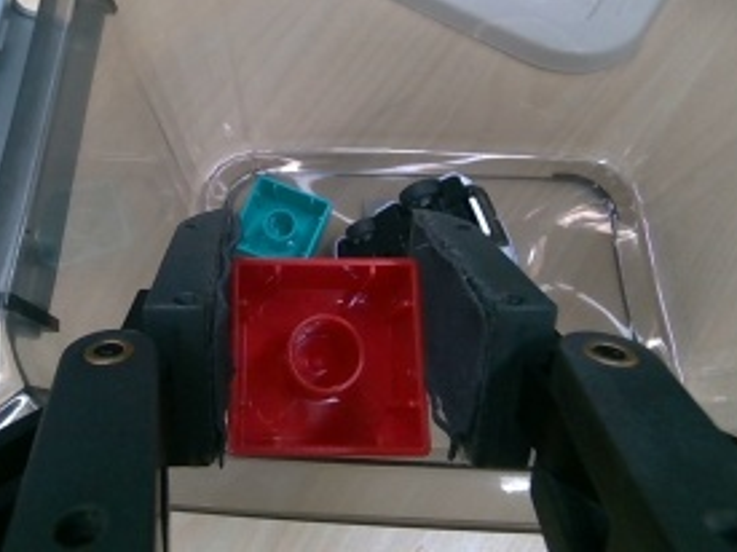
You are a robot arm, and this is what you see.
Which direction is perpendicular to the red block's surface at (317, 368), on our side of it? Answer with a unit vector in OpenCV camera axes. x=0.18, y=-0.30, z=-0.94
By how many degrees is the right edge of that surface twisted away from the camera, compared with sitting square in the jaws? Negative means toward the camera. 1
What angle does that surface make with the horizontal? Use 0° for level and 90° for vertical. 4°
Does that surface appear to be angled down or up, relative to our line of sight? Up
